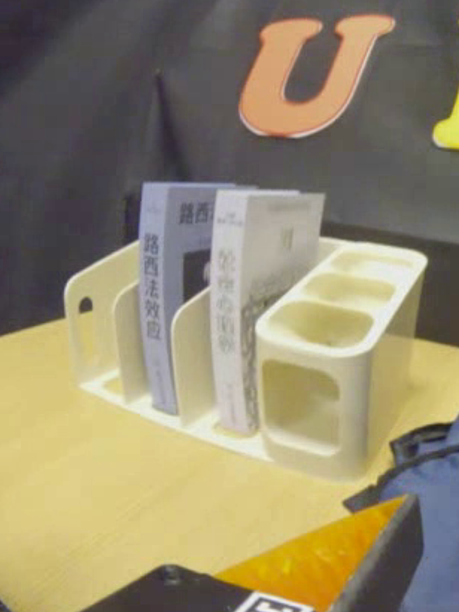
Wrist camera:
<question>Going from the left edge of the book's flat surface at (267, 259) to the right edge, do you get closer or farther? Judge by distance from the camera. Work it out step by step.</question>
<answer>Normal (right, down, forward): [0.86, 0.15, -0.50]
Result: Farther.</answer>
